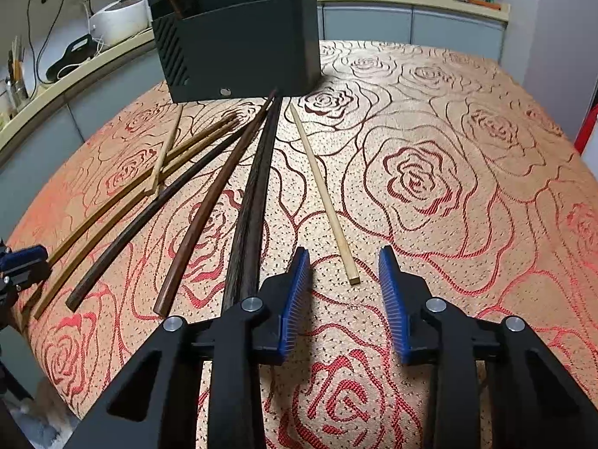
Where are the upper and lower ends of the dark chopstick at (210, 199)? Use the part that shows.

(278, 91) and (159, 315)

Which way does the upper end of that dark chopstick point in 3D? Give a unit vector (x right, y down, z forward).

[0.19, -0.77, 0.60]

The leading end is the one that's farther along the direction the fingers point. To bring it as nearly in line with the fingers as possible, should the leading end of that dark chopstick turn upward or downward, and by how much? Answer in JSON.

{"turn": "down", "degrees": 29}

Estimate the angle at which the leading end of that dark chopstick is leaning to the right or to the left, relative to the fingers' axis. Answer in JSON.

{"direction": "right", "degrees": 5}

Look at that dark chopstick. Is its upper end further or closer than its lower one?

Further.

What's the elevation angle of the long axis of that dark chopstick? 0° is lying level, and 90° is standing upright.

0 degrees.

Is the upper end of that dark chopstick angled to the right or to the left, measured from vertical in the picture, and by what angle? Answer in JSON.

{"direction": "right", "degrees": 28}

